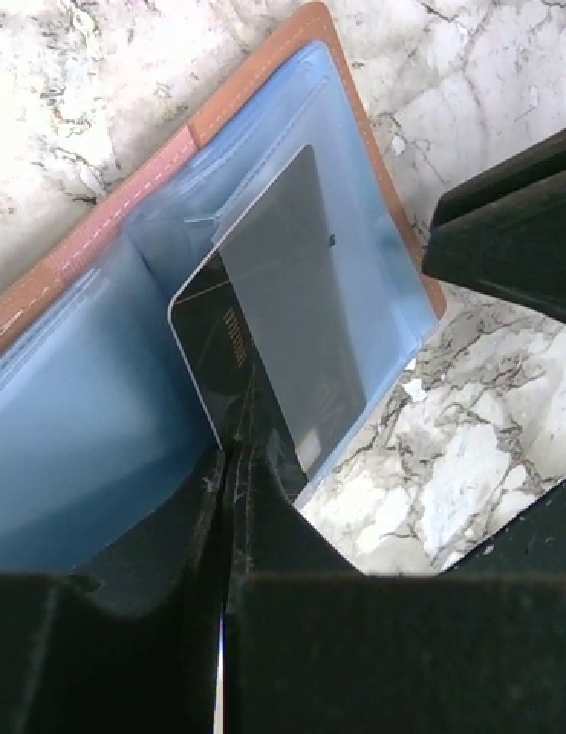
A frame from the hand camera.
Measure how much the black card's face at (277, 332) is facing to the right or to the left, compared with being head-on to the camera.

55° to the right

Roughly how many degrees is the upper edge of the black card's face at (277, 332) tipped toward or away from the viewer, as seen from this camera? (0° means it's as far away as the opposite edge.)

8° toward the viewer

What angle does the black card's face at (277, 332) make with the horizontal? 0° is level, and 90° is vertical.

14°

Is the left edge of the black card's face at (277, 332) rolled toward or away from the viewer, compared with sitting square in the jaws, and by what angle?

53° toward the viewer

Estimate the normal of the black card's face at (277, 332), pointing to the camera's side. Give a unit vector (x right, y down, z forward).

[0.82, 0.11, -0.56]

